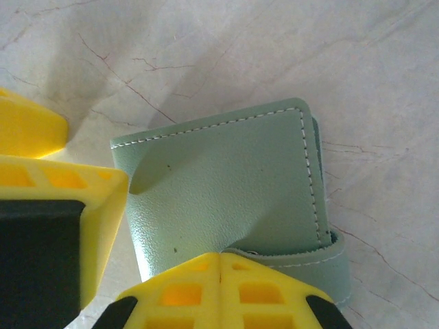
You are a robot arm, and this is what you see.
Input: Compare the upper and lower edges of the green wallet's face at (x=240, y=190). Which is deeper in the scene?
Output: the lower edge
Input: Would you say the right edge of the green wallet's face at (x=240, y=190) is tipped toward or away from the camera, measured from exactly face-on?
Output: toward the camera
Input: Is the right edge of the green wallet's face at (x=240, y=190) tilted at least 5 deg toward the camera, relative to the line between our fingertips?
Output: yes
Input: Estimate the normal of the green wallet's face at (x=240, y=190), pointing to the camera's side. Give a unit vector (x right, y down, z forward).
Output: x=-0.25, y=0.16, z=-0.95
